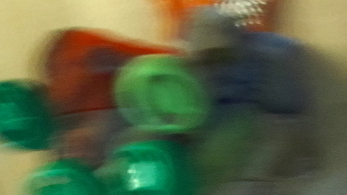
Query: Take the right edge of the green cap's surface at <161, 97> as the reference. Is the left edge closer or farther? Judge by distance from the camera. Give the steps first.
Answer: Normal (right, down, forward): (-0.29, 0.12, -0.95)
Result: Farther.
